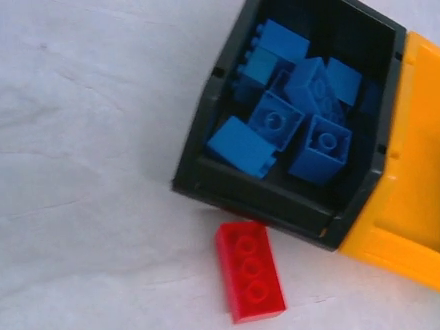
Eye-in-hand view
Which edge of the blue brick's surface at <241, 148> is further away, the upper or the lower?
upper

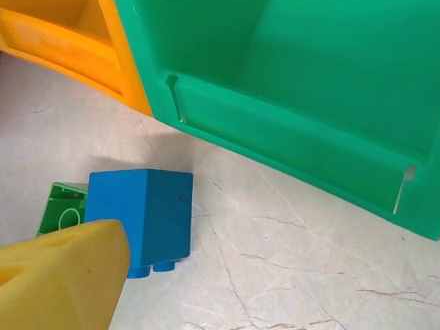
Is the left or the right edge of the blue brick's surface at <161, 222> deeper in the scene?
right

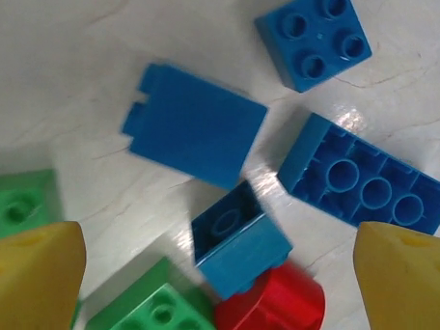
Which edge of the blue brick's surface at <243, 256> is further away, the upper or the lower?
lower

